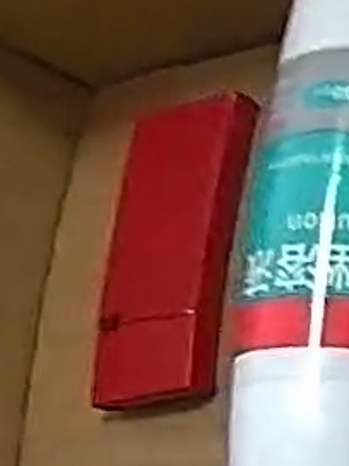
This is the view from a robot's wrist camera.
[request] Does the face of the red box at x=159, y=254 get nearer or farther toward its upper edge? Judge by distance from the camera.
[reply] farther
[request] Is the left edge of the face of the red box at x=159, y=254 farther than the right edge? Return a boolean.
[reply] true
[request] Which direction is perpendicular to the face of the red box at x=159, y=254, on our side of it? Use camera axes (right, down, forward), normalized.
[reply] x=-0.64, y=-0.25, z=-0.73
